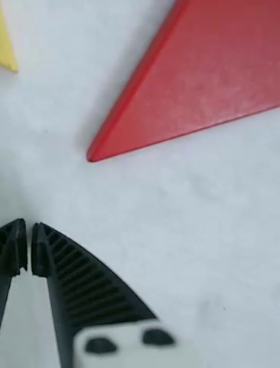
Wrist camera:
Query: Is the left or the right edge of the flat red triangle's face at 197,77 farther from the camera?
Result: right
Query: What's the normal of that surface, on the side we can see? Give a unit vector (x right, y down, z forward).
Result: (0.24, 0.33, -0.91)
